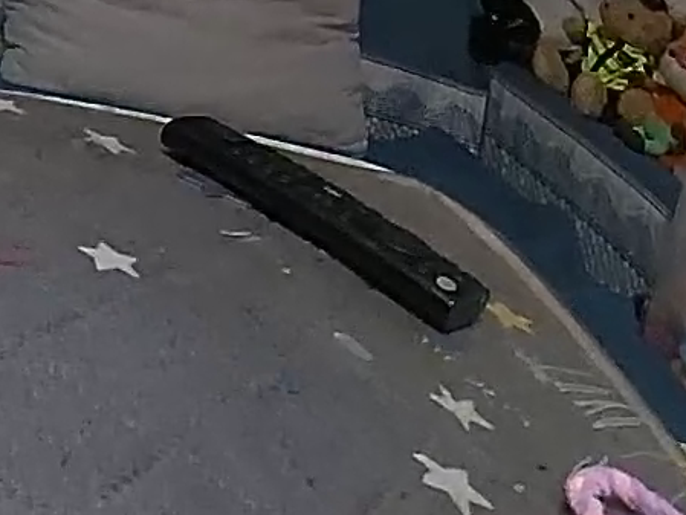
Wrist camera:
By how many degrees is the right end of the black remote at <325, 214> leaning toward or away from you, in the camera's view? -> Toward me by 28°.
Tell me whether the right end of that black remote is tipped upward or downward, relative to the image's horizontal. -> Downward.
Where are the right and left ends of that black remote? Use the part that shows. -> <476, 319> and <167, 119>
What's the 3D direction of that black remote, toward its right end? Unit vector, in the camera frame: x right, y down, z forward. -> x=0.76, y=0.48, z=-0.43
